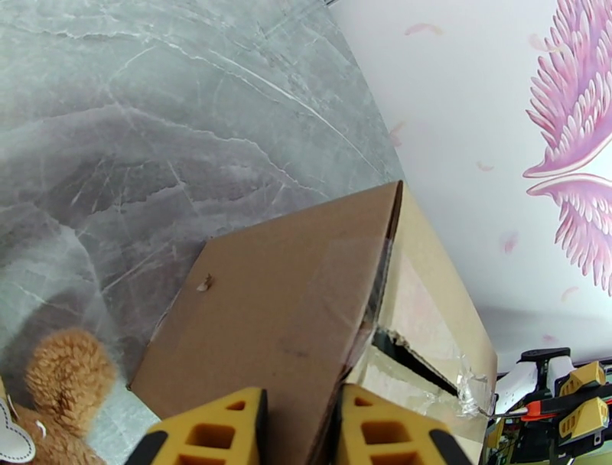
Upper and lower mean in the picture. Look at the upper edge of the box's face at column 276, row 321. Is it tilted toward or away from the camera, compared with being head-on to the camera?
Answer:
Away from the camera.
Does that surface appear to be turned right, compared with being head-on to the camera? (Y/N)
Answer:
N
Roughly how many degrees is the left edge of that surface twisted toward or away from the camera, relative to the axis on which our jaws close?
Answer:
41 degrees away from the camera.
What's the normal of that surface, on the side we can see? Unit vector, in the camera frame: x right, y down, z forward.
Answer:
[-0.63, -0.63, -0.45]
